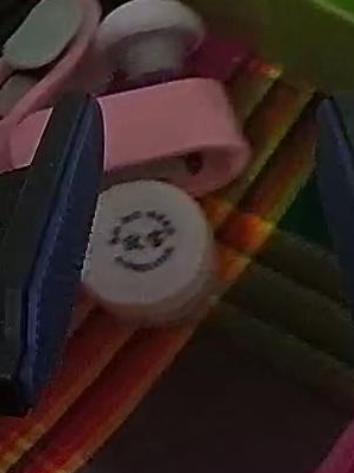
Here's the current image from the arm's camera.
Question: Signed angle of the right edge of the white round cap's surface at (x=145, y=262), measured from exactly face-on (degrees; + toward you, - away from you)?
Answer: 14

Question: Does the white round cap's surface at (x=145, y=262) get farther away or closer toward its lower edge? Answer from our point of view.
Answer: closer

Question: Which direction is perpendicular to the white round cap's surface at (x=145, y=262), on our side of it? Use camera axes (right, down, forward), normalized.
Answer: x=-0.19, y=-0.36, z=-0.91

